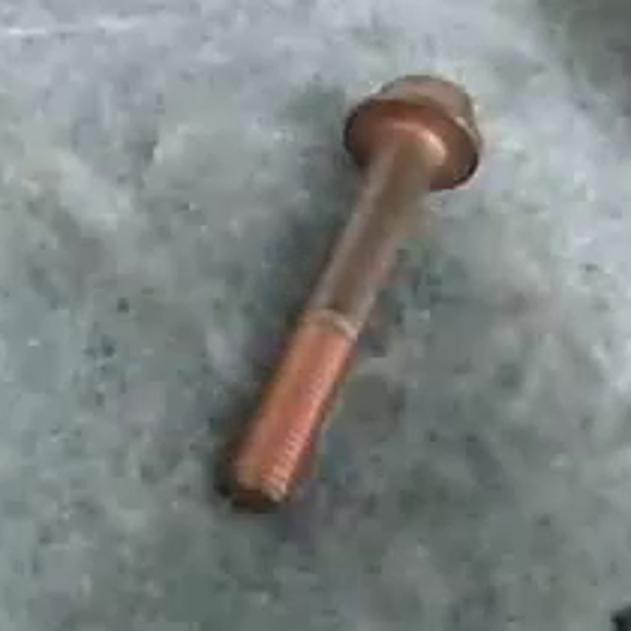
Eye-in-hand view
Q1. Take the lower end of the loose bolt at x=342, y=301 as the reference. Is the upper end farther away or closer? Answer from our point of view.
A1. Farther away

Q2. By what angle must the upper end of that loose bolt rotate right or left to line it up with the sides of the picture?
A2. Turn it 24° left

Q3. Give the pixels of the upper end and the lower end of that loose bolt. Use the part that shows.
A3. x=440, y=80 and x=250, y=508

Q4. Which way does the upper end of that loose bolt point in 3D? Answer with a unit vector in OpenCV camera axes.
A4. x=0.33, y=-0.79, z=0.52

